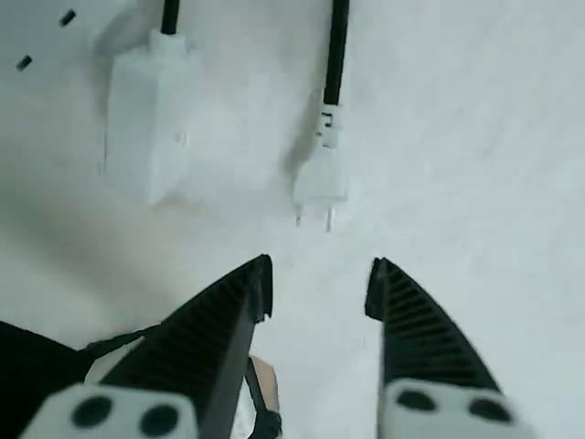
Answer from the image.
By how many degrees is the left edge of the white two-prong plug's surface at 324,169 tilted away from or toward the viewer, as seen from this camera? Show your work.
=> Normal (right, down, forward): x=-0.10, y=0.61, z=-0.79
Result: away by 3°
